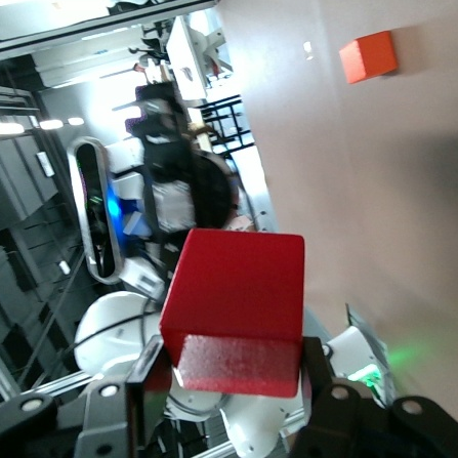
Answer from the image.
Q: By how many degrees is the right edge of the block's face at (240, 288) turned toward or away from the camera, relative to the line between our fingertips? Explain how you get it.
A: Normal (right, down, forward): x=-0.04, y=-0.72, z=-0.69
Line between the fingertips: x=1.00, y=-0.01, z=-0.08
Result: away from the camera by 1 deg
